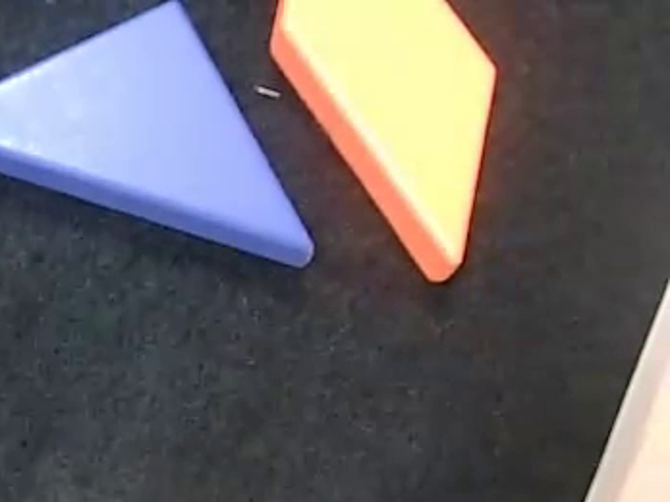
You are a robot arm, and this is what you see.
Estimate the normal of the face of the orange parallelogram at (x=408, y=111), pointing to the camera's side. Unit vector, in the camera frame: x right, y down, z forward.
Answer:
(0.25, -0.31, -0.92)
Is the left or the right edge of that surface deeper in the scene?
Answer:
the right edge
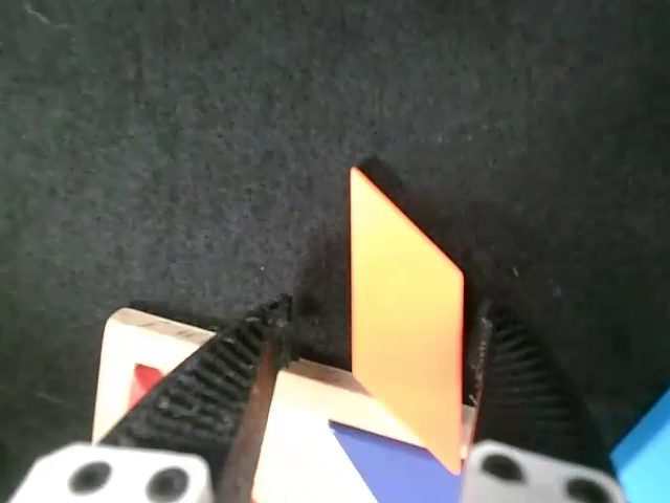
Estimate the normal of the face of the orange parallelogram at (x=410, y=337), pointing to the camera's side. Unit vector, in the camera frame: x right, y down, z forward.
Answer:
(-0.18, 0.26, -0.95)
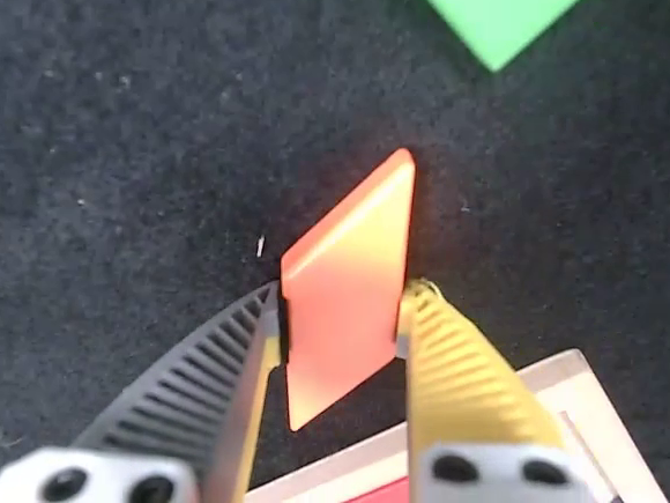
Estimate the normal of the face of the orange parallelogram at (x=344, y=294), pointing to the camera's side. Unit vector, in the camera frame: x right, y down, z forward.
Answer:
(0.00, 0.60, -0.80)
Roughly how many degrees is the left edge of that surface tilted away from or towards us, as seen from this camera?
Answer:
1 deg towards us
